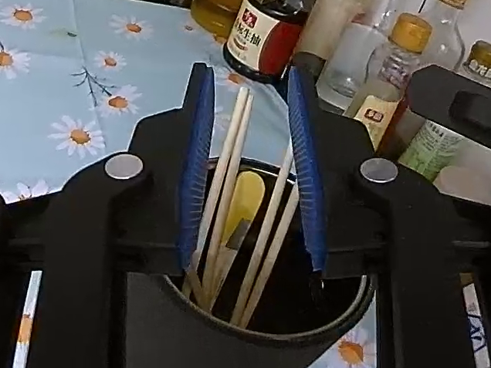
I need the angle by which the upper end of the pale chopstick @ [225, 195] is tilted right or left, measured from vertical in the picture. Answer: right by 12°
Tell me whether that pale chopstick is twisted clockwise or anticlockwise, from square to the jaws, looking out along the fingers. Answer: clockwise
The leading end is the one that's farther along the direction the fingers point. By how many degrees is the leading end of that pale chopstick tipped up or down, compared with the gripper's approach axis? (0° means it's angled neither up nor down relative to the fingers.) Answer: up by 60°
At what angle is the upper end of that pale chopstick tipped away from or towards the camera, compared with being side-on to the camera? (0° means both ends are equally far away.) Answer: towards by 15°
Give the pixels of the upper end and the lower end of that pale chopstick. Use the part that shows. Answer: [249, 88] and [202, 301]
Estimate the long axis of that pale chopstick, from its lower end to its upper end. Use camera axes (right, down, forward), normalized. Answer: x=0.20, y=-0.96, z=-0.21
